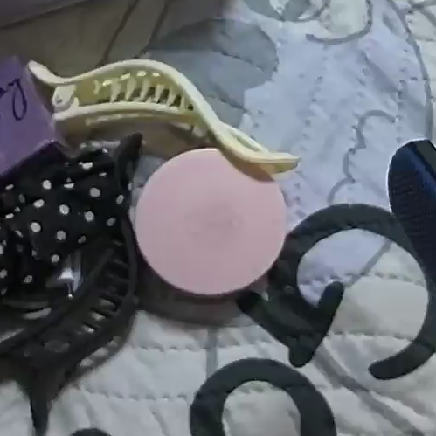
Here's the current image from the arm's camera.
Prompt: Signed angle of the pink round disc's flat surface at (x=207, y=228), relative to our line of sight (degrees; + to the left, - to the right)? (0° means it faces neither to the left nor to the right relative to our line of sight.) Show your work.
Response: Normal (right, down, forward): x=0.04, y=-0.13, z=-0.99
Result: -1

